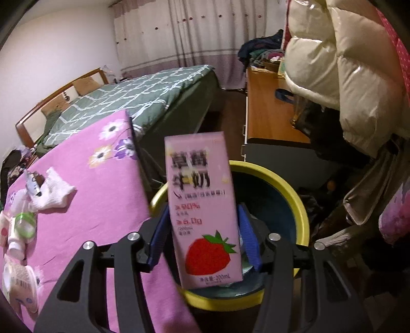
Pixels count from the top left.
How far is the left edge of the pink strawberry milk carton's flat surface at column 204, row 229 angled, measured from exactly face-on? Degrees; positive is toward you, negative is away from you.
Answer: -1
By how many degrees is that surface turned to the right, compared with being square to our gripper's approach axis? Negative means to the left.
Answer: -1
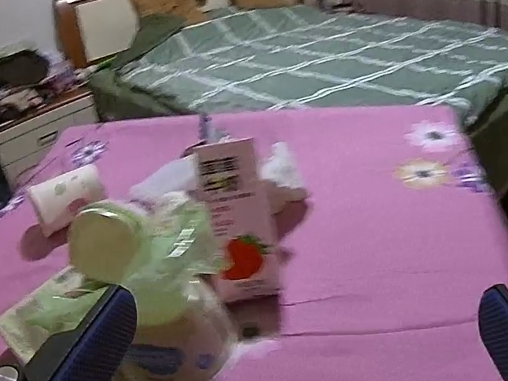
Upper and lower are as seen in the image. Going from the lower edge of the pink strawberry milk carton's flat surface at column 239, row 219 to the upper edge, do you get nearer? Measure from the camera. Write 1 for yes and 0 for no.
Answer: 0
